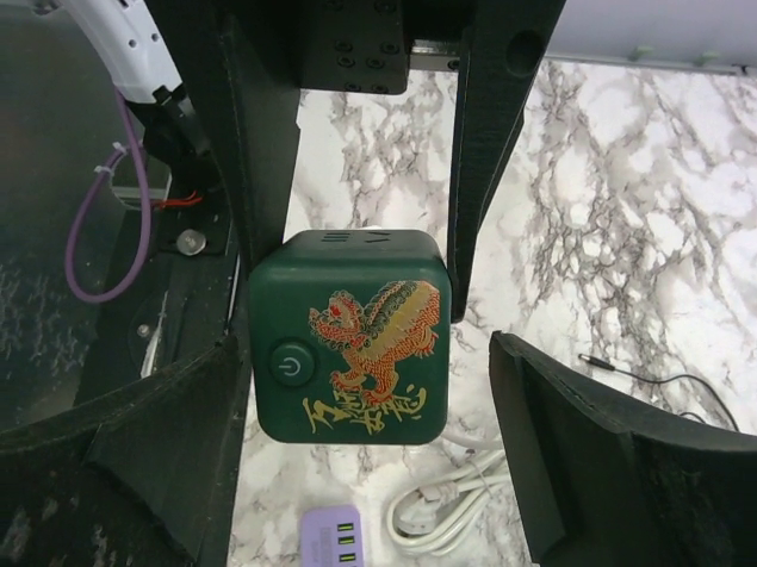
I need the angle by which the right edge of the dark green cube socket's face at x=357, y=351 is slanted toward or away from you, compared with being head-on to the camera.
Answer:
toward by 6°
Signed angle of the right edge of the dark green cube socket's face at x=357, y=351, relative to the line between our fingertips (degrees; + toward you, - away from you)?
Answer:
2
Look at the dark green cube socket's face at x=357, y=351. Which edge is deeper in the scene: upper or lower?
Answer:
lower
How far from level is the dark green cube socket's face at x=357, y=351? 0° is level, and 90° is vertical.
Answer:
38°
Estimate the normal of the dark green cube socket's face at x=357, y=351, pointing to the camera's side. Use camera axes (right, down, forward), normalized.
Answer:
[-0.05, 0.25, -0.97]
